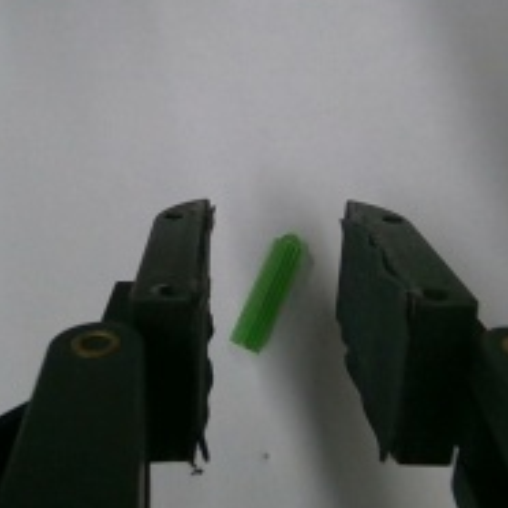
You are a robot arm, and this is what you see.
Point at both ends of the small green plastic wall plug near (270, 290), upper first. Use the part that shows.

(295, 234) and (244, 348)

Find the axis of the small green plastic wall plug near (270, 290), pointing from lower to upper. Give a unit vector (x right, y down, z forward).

x=0.42, y=-0.91, z=0.06

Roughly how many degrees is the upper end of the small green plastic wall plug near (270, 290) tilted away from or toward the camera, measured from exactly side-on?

Away by 1 degree

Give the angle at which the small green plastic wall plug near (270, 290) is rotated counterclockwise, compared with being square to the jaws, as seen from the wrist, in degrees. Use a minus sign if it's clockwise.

-27

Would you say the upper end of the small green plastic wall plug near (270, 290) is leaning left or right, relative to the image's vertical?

Right

